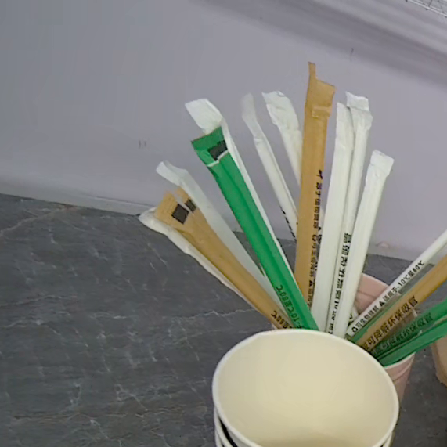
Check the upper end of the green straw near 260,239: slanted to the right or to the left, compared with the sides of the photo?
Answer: Left.
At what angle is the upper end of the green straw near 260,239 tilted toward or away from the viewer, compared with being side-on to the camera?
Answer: 32 degrees toward.
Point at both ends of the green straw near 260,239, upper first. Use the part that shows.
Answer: 204,131 and 308,331
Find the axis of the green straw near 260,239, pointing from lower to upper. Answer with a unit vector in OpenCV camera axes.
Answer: [-0.36, -0.79, -0.49]
